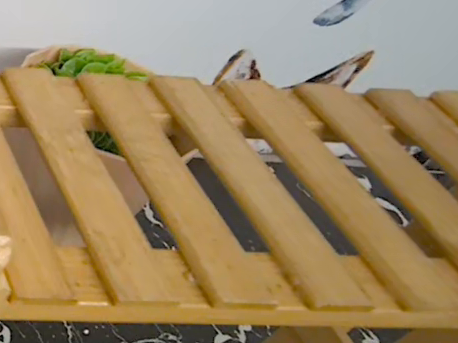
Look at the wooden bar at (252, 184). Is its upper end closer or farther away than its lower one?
Farther away
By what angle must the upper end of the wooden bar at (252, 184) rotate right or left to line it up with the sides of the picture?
Turn it right by 36 degrees
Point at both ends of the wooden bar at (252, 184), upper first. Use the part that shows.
(169, 69) and (346, 314)
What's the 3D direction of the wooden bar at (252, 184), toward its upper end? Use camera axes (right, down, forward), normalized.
[-0.43, -0.72, 0.55]
